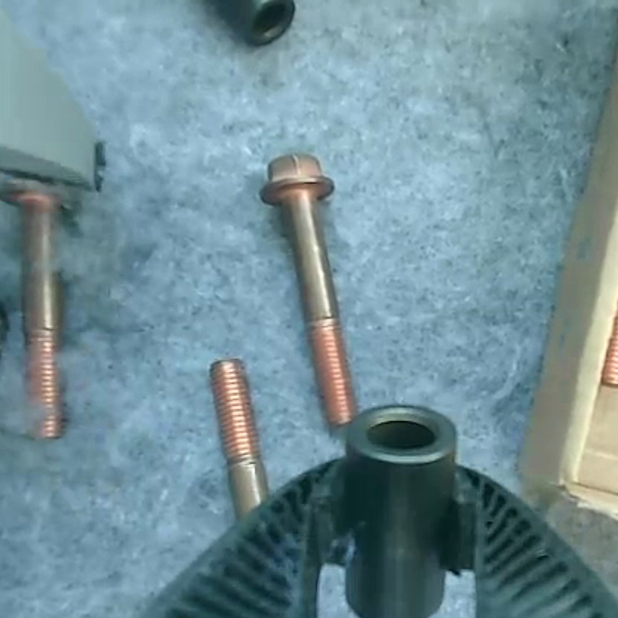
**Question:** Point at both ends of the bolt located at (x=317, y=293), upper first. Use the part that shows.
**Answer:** (x=289, y=155) and (x=343, y=425)

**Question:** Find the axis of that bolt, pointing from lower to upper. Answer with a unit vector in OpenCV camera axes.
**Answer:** x=-0.19, y=-0.98, z=0.11

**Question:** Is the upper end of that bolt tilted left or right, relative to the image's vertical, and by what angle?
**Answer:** left by 11 degrees

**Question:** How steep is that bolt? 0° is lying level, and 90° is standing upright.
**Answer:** 7 degrees

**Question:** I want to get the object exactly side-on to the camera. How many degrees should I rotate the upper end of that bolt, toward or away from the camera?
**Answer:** turn it toward the camera by 8 degrees

